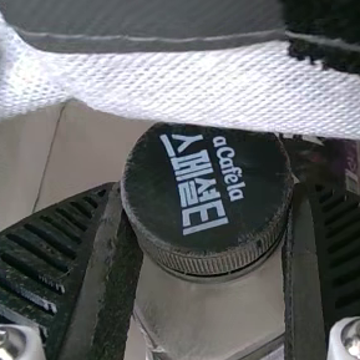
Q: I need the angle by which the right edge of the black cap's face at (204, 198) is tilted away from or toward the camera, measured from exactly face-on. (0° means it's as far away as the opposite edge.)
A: 6° toward
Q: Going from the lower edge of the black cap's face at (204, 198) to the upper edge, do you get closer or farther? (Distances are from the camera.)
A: Farther
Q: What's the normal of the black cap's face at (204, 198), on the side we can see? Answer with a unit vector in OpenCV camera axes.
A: (-0.14, -0.41, -0.90)
